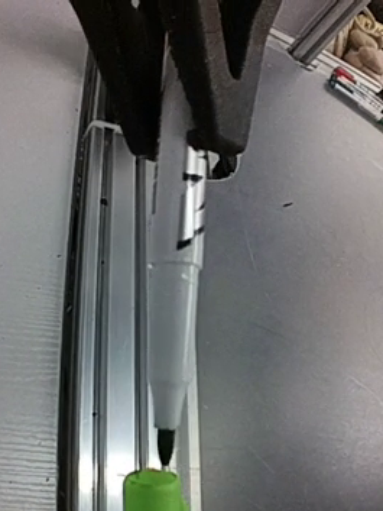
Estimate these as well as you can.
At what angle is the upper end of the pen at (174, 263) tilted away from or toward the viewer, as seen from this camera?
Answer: 10 degrees away from the viewer.
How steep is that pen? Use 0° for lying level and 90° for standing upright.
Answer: 21 degrees.
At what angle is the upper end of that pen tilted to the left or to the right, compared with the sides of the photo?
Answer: 2 degrees to the right.
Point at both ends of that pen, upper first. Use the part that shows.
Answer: (182, 60) and (165, 466)
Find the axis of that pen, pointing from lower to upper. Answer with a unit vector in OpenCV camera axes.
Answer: (0.04, -0.98, 0.17)
